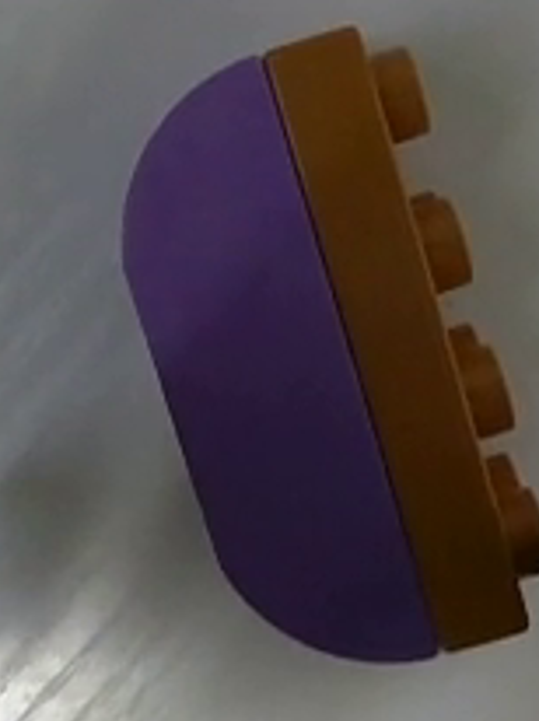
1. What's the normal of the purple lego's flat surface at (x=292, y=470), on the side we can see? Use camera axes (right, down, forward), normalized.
(-0.20, 0.26, -0.95)
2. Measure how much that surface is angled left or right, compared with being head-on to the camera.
left by 11°
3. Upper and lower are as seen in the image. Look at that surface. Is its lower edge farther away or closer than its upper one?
farther away
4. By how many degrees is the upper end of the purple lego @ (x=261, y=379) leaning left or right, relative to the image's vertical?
left by 16°
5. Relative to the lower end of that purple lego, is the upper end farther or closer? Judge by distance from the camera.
closer
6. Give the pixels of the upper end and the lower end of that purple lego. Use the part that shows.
(x=174, y=81) and (x=349, y=680)
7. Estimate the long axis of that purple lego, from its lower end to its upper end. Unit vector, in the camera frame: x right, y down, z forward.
(-0.28, -0.95, -0.14)
